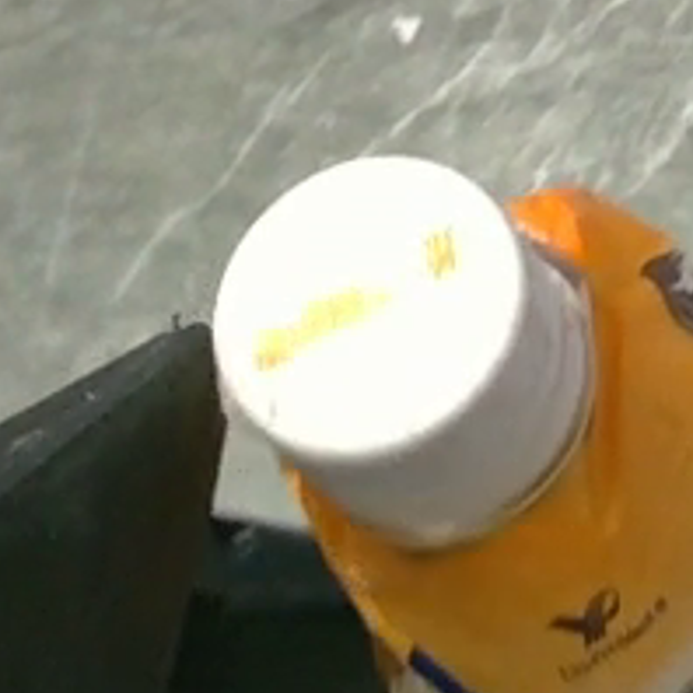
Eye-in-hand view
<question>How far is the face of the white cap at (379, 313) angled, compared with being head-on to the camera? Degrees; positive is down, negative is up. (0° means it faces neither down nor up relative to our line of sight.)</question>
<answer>-19</answer>
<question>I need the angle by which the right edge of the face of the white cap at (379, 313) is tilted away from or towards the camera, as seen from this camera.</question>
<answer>Towards by 18°</answer>
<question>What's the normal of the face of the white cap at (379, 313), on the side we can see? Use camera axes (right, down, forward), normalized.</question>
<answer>[-0.32, -0.30, -0.90]</answer>
